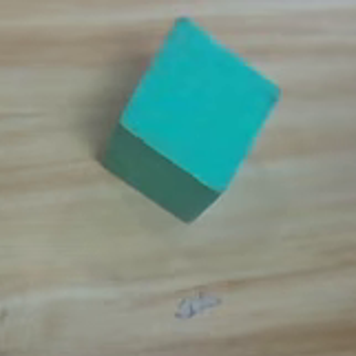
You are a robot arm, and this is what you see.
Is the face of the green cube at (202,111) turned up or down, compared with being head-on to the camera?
Up.
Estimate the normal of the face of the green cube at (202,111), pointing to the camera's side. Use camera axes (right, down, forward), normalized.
x=0.22, y=-0.27, z=-0.94
